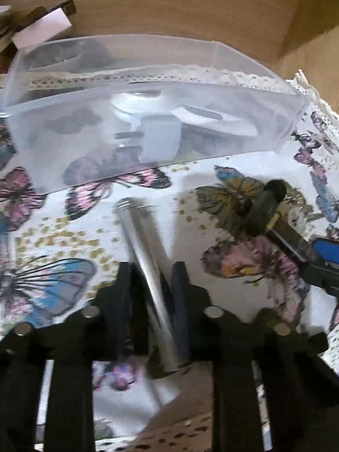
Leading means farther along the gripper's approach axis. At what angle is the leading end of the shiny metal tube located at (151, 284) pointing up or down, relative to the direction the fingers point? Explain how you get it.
Ends: upper (128, 197); lower (175, 370)
Axis, lower to upper (right, down, forward): x=-0.29, y=-0.86, z=0.42
Fingers: x=-0.08, y=-0.32, z=0.94
Result: 44° up
